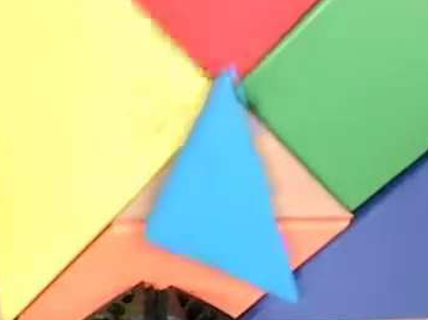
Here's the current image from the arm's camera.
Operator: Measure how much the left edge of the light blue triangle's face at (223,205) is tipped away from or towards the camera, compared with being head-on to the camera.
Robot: Towards by 2°.
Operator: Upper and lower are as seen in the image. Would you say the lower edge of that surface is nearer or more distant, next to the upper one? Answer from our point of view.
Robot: More distant.
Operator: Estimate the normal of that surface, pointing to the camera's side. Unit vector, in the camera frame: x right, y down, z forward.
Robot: x=0.02, y=0.38, z=-0.93
